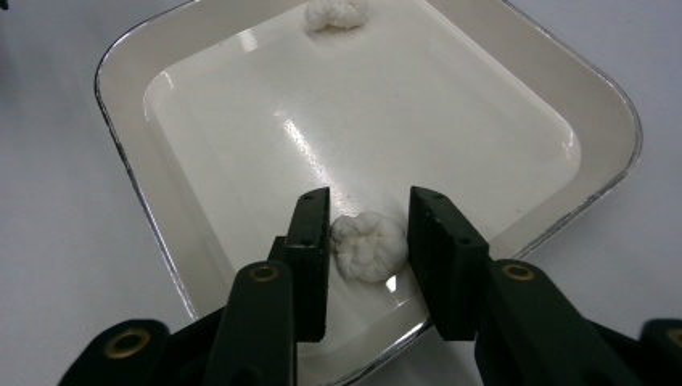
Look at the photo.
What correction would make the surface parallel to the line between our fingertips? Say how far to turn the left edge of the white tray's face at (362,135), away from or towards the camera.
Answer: Turn it towards the camera by 3°.
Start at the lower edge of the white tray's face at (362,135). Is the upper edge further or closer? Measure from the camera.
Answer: Further.
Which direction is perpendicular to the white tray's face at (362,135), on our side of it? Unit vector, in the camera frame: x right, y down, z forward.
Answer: (-0.04, -0.44, -0.90)
